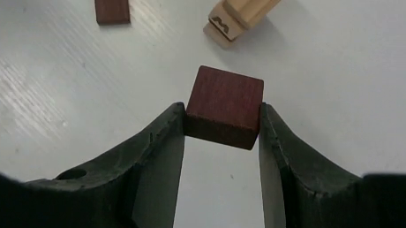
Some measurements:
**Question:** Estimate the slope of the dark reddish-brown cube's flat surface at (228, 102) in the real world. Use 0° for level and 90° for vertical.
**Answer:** 35°

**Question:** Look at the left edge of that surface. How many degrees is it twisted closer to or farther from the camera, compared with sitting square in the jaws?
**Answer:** closer by 9°

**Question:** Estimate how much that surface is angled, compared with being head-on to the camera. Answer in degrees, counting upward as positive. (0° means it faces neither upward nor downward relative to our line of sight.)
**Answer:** 35

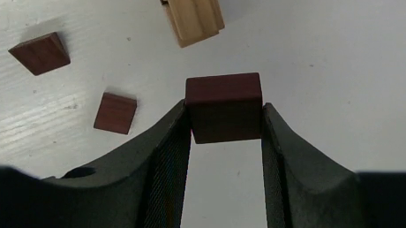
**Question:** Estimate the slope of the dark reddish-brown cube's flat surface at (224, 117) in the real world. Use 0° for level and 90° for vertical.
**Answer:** 33°

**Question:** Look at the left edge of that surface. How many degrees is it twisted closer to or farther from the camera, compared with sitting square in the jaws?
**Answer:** closer by 5°

